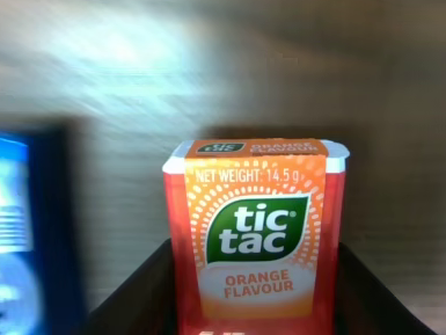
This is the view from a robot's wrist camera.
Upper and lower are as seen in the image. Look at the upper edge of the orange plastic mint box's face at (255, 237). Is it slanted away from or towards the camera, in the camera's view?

Towards the camera.

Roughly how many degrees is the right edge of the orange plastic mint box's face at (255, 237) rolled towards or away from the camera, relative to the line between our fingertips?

Away from the camera by 5 deg.

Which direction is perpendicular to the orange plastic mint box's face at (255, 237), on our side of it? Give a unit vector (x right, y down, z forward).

(-0.05, 0.27, -0.96)

